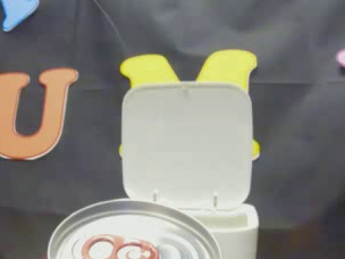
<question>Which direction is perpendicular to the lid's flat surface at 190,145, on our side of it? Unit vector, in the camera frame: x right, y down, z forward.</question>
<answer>x=-0.21, y=0.00, z=-0.98</answer>
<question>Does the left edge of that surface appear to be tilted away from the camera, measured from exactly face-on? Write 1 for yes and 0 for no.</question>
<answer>1</answer>
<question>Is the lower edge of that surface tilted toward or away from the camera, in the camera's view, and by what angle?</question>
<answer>3 deg away</answer>
